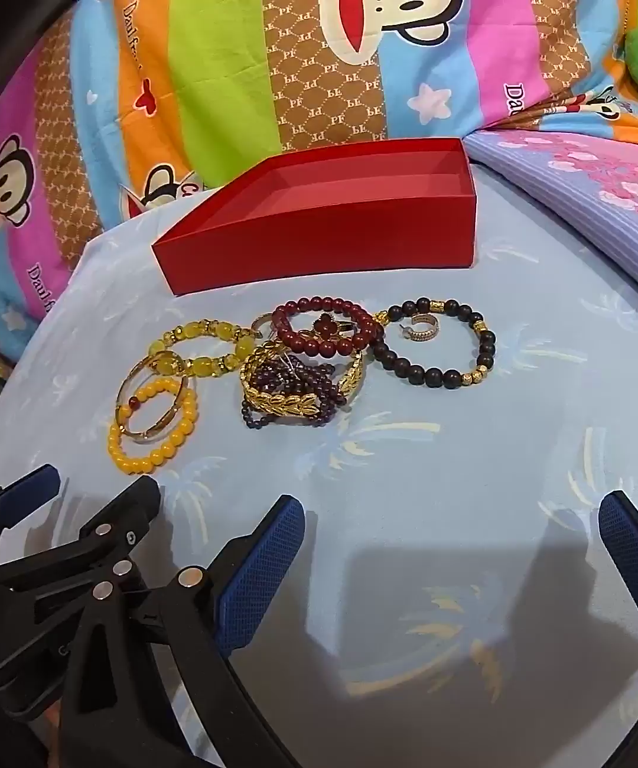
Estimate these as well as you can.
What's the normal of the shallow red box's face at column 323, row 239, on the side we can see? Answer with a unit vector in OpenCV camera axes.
(-0.20, 0.77, -0.61)
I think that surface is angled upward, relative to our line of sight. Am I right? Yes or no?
No.
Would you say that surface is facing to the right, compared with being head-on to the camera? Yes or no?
No.
